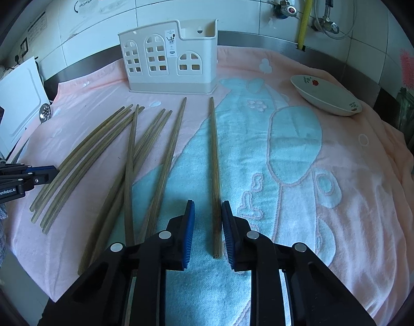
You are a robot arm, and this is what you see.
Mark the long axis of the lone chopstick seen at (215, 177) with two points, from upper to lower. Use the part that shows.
(211, 97) and (218, 258)
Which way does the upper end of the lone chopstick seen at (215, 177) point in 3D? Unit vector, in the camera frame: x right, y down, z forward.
x=0.00, y=-0.76, z=0.65
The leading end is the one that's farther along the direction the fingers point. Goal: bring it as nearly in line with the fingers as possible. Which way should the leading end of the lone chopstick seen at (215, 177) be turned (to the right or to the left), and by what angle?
0°
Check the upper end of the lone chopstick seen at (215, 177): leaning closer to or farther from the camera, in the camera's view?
farther
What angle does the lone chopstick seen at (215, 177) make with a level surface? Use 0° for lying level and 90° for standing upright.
0°
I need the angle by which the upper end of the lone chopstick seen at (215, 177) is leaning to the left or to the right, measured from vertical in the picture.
2° left
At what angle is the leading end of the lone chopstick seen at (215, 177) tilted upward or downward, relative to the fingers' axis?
36° up
